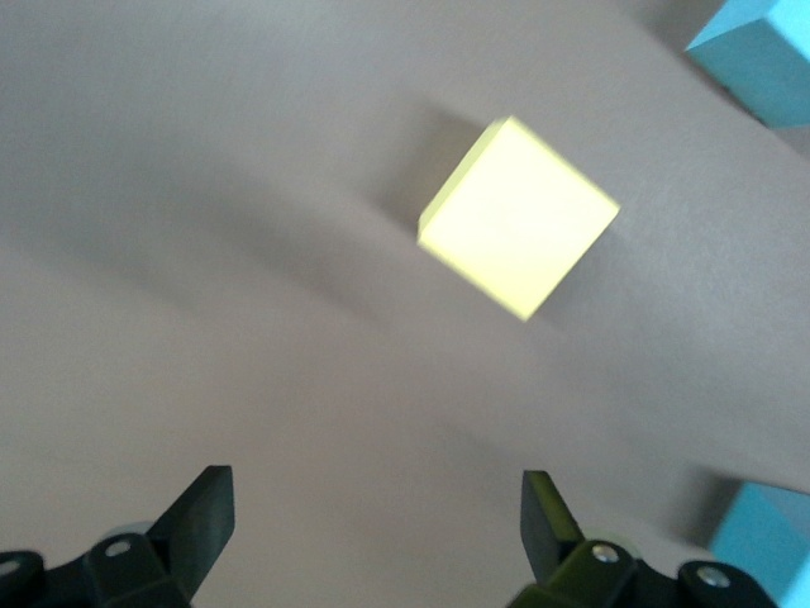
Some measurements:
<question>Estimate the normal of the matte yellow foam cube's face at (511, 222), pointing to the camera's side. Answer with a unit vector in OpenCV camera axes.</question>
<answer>(-0.04, 0.29, -0.96)</answer>
